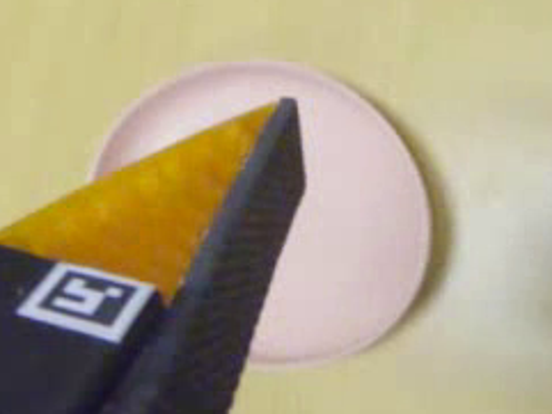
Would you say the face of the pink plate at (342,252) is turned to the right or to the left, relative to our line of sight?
left

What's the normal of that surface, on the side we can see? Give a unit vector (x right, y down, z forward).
[-0.45, -0.07, -0.89]

